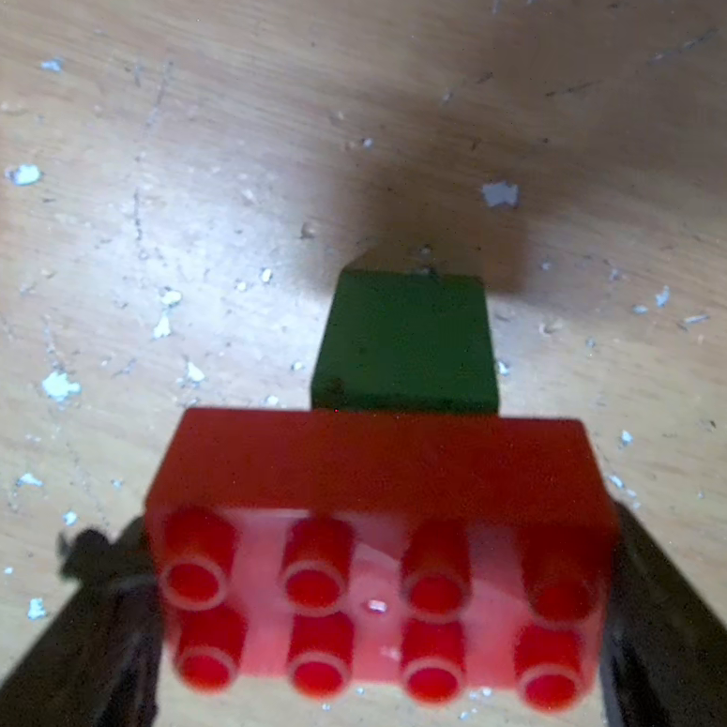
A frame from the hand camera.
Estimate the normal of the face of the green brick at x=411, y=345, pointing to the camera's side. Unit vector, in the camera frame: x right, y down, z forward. (0.00, -0.82, -0.57)
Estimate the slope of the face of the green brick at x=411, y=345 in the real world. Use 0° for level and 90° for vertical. 89°.
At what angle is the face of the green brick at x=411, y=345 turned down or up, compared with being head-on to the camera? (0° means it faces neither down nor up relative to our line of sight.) Up by 57°.
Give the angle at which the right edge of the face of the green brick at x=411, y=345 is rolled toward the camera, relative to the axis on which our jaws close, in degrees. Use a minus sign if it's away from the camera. 0
